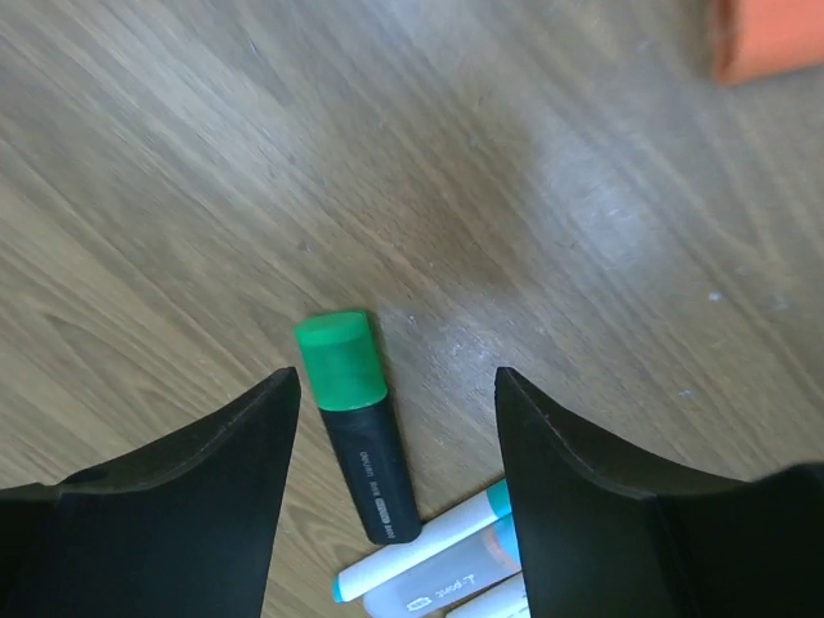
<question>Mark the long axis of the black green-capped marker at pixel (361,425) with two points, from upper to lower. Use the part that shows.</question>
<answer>(326,313) and (399,545)</answer>
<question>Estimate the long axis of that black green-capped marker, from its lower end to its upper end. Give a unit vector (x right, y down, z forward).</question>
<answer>x=-0.21, y=-0.89, z=-0.40</answer>
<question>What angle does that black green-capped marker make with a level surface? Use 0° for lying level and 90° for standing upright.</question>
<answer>2°.</answer>
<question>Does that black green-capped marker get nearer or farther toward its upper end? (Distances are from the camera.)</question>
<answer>Nearer.</answer>
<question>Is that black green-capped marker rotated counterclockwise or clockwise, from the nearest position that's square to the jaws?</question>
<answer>Counterclockwise.</answer>
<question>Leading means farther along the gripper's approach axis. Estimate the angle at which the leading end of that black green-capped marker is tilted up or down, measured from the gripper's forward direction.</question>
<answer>Up by 64°.</answer>
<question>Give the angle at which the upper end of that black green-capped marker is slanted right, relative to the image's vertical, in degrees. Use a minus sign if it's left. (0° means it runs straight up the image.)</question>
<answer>-18</answer>
